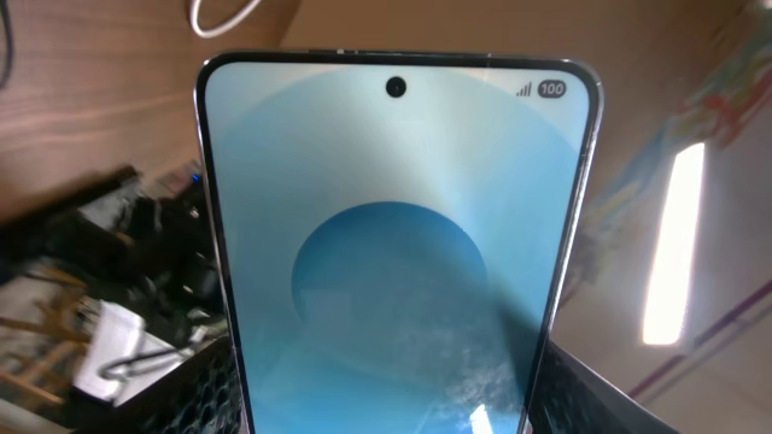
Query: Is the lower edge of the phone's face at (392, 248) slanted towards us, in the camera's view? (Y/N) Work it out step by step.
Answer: Normal (right, down, forward): [-0.01, 0.34, -0.94]
Result: N
